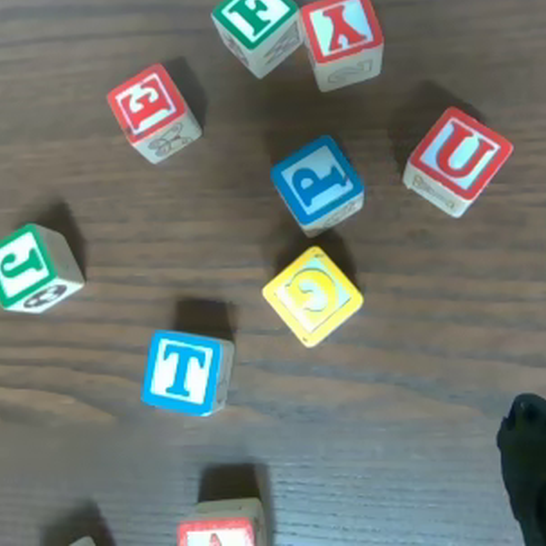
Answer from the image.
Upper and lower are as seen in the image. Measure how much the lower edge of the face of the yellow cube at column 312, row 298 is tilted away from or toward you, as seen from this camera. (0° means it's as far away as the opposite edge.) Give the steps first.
Normal (right, down, forward): [-0.10, -0.09, -0.99]
Result: 3 degrees toward
